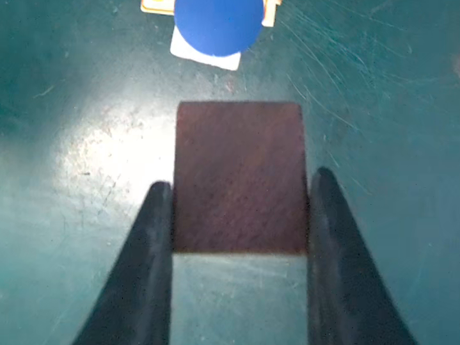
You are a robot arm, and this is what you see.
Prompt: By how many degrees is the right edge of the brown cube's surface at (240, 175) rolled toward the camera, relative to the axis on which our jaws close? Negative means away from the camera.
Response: 2

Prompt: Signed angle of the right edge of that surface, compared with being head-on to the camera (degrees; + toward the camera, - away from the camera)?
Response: -2

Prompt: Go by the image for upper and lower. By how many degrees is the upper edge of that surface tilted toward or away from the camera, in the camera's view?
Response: 5 degrees toward

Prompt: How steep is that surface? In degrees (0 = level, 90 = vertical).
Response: 25 degrees

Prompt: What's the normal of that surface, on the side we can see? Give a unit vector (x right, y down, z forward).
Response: (0.01, 0.08, -1.00)

